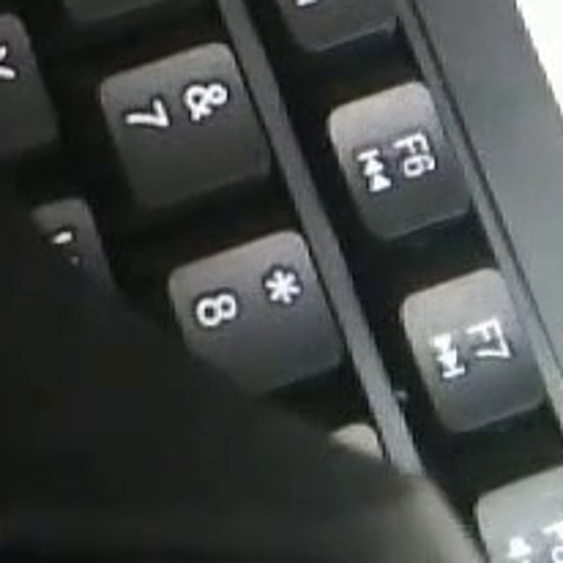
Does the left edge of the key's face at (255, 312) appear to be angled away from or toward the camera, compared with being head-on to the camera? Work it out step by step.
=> Normal (right, down, forward): x=0.34, y=0.13, z=-0.93
Result: toward
